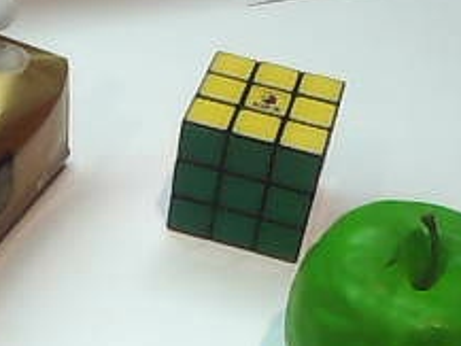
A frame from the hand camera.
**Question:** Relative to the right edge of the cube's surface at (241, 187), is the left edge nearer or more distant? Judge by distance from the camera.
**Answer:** more distant

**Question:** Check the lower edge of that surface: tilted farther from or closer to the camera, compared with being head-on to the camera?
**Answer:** farther from the camera

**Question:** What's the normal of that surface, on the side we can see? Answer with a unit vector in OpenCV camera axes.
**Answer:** [-0.23, 0.59, -0.78]

